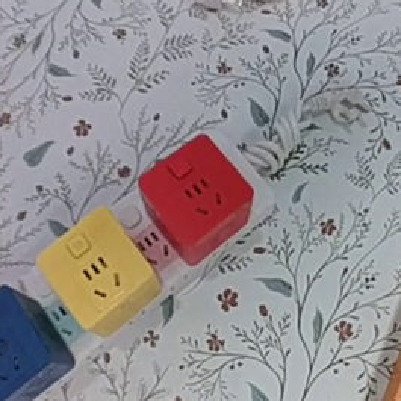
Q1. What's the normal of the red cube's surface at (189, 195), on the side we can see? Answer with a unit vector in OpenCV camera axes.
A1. x=0.00, y=-0.34, z=-0.94

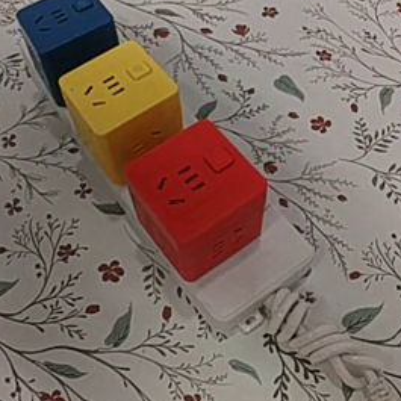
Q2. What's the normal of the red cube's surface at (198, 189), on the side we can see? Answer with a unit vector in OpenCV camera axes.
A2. x=-0.04, y=-0.46, z=-0.89

